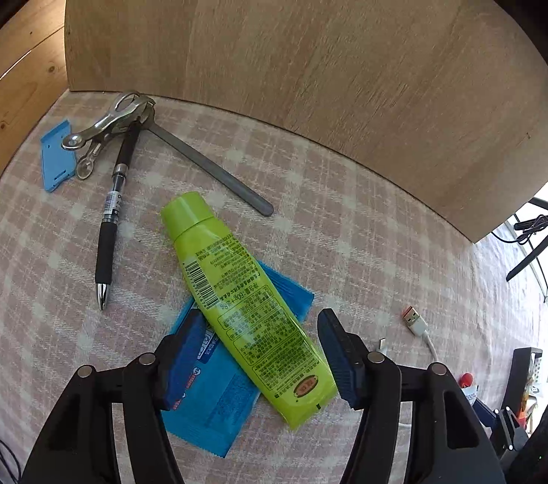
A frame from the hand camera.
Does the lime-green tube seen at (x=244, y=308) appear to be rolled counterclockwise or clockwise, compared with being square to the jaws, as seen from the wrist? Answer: counterclockwise
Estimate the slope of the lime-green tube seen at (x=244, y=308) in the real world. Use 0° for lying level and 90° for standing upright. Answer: 6 degrees
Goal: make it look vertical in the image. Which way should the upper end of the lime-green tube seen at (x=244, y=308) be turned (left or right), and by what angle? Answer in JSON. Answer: {"turn": "right", "degrees": 33}
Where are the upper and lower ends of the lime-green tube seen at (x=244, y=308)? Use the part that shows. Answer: (x=177, y=196) and (x=320, y=413)
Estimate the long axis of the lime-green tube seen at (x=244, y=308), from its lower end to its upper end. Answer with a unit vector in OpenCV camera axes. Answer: [-0.53, -0.85, 0.01]
